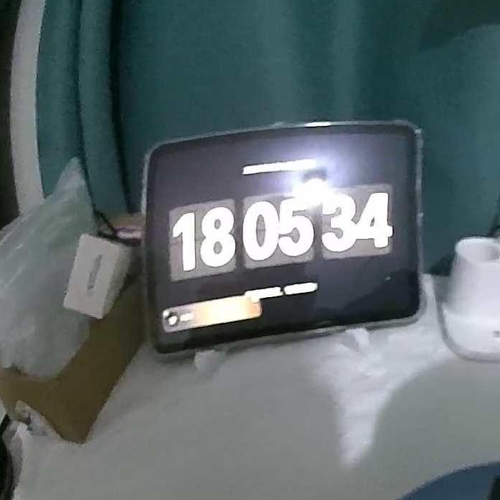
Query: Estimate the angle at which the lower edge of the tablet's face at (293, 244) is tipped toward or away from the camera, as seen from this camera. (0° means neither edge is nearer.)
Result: 5 degrees toward the camera
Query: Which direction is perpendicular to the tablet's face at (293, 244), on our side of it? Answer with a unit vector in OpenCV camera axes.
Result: [-0.11, -0.09, -0.99]
